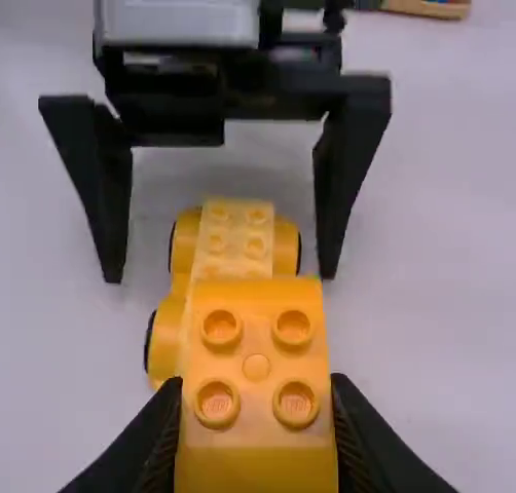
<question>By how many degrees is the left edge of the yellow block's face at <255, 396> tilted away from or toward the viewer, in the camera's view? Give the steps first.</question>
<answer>Normal (right, down, forward): x=0.00, y=-0.53, z=-0.85
Result: 0 deg</answer>
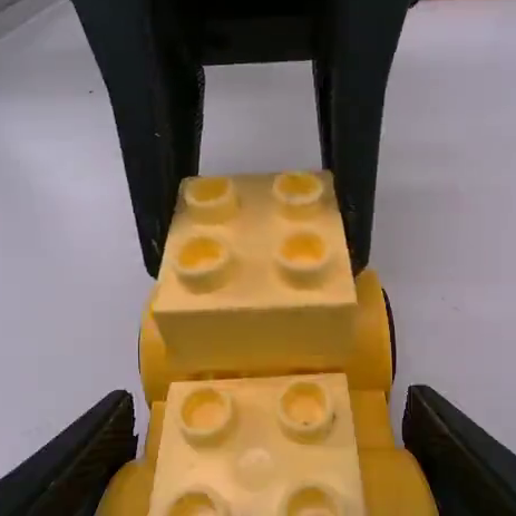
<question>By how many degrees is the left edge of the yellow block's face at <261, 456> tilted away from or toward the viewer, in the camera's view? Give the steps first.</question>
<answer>Normal (right, down, forward): x=-0.08, y=-0.69, z=-0.72
Result: away by 4 deg</answer>
